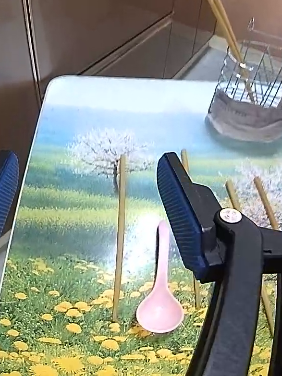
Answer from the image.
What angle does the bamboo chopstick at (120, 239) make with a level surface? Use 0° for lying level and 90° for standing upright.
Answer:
0°
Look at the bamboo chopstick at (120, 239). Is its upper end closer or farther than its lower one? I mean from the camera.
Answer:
farther
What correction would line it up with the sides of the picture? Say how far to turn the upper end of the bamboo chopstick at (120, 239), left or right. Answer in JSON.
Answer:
{"turn": "left", "degrees": 3}
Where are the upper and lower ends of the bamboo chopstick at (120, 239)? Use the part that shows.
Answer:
(123, 154) and (114, 321)
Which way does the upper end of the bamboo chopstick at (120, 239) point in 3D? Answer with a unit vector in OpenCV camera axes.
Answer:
[-0.02, -0.85, 0.52]
